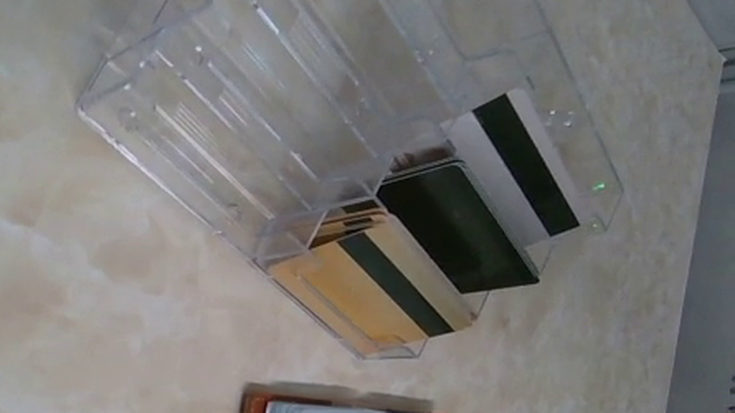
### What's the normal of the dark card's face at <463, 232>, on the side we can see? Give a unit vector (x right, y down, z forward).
(-0.01, 0.74, -0.67)

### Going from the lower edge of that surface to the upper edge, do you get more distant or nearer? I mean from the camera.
Nearer

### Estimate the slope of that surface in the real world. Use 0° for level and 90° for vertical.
68 deg

